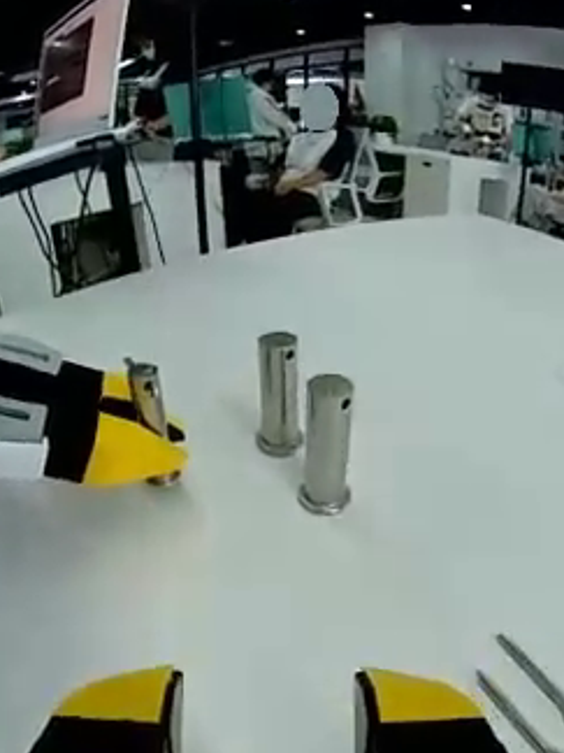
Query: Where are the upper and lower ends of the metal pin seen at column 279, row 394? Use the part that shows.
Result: column 278, row 333 and column 280, row 456
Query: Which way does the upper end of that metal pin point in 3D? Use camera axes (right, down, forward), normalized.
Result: x=-0.01, y=-0.87, z=-0.49
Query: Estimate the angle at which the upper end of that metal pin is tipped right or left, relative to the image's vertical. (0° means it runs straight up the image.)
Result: Left by 1 degree.
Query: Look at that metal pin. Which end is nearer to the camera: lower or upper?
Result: Upper.
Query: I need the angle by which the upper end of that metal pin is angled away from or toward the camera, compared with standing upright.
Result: 0 degrees.
